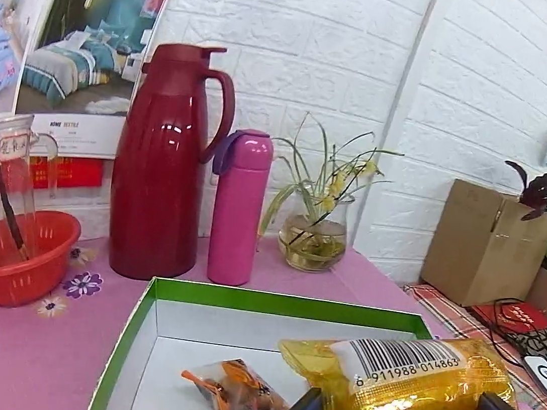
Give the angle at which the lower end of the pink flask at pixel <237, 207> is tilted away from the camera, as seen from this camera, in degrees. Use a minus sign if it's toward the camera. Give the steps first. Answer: Ends: lower <231, 285>; upper <248, 129>
Axis, upper to lower (right, down, forward): (-0.13, 0.94, 0.31)
Result: 19
